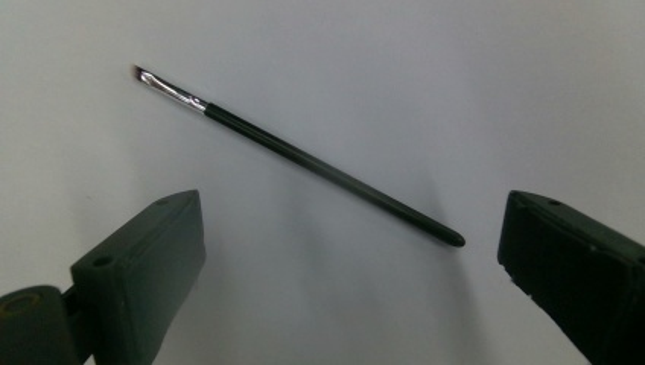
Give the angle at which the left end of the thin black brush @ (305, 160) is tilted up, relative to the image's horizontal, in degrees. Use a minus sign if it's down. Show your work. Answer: Ends: left (132, 69); right (464, 244)
Result: 28
